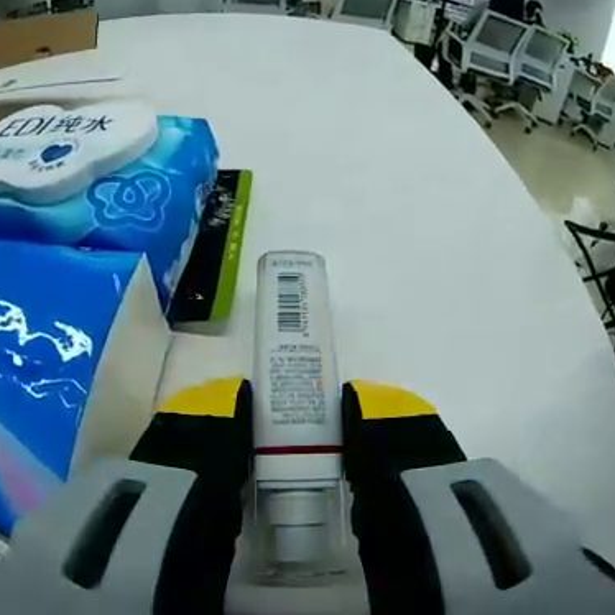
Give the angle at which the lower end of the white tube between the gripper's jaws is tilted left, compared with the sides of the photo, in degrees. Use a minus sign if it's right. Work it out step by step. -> Ends: lower column 298, row 563; upper column 291, row 251
Result: -1
